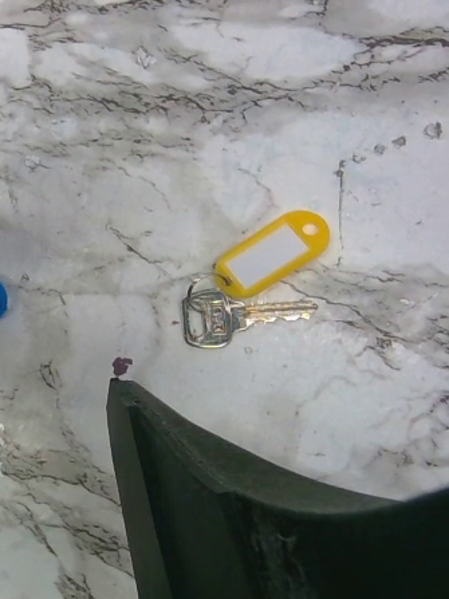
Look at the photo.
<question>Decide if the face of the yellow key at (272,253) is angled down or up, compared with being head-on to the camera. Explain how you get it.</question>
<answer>Normal (right, down, forward): x=0.07, y=-0.20, z=-0.98
Result: up</answer>
